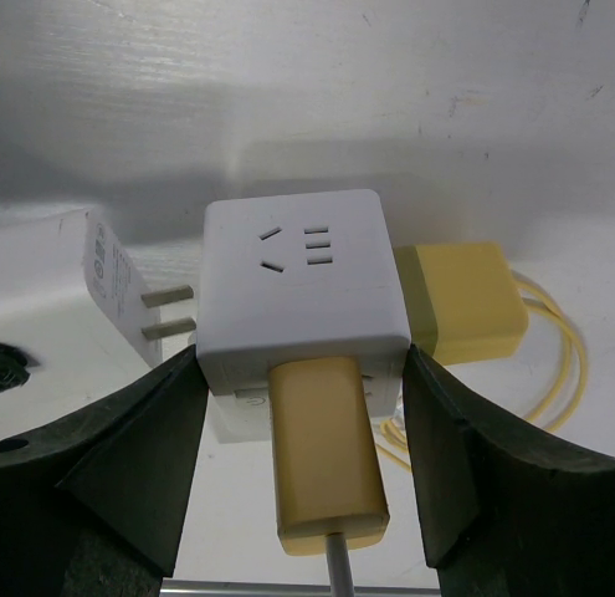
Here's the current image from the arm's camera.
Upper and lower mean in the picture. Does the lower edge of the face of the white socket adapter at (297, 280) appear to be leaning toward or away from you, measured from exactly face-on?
Toward.

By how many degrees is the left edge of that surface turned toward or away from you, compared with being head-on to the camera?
5 degrees away.

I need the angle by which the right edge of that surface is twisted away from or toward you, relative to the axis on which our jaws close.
1 degree toward.

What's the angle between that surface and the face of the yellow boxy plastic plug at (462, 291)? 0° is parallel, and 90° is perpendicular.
1 degree.

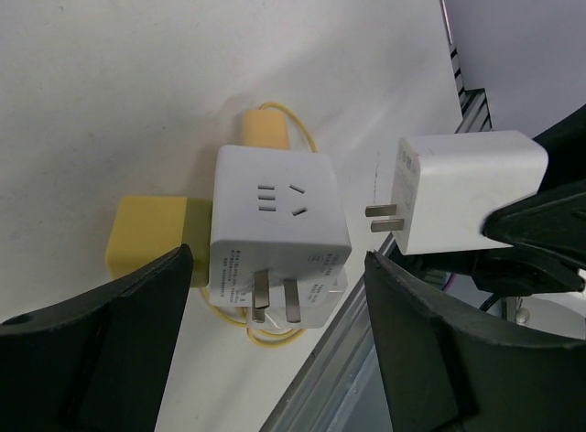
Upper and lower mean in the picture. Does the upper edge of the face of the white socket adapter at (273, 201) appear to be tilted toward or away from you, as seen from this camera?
Away.

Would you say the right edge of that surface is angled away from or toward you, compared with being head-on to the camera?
Away.

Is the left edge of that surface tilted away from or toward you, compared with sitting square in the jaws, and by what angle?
10 degrees toward.

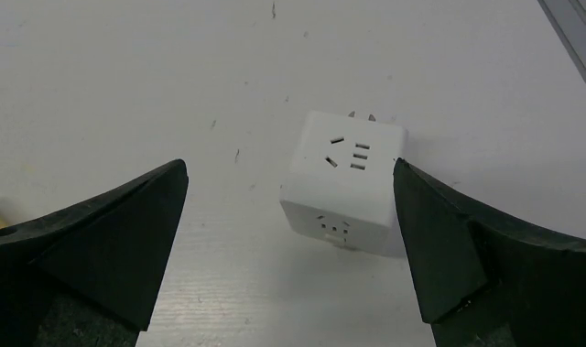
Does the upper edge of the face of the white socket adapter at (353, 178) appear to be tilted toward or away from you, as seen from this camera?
Away.

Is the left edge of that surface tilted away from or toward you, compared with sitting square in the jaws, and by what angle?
7 degrees away.

